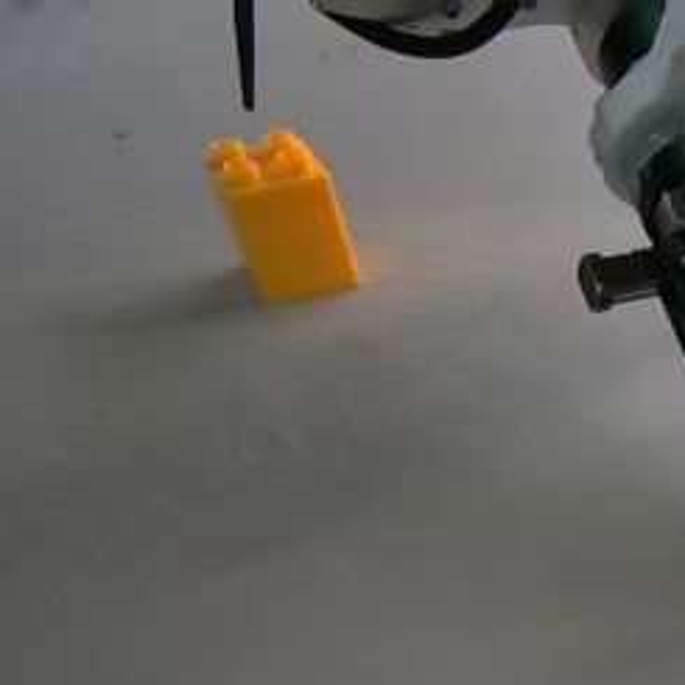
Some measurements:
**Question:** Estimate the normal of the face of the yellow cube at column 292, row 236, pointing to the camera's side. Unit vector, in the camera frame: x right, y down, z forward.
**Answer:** [0.16, 0.38, -0.91]

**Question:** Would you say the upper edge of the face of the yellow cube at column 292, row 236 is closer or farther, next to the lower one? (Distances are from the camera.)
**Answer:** closer

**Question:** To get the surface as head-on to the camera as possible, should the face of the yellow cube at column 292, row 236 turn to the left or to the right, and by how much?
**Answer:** turn it to the left by 7°

